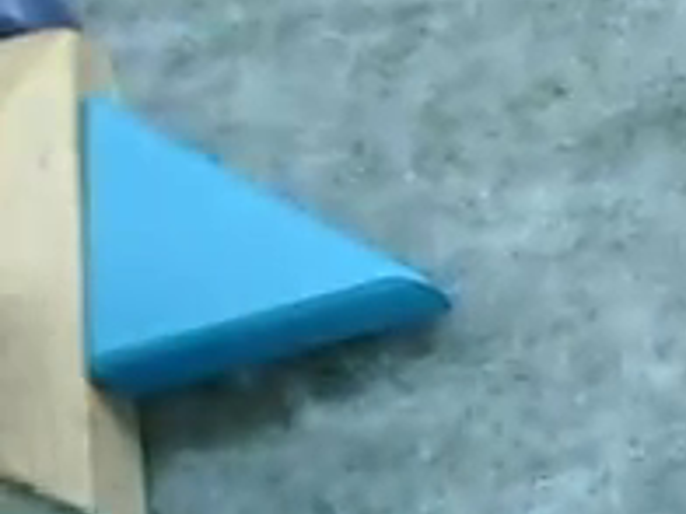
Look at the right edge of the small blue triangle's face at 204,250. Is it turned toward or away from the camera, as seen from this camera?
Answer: Toward the camera.
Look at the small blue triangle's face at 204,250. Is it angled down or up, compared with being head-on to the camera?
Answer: Up.
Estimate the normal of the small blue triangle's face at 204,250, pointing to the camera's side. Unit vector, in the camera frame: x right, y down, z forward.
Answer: (-0.45, -0.40, -0.80)
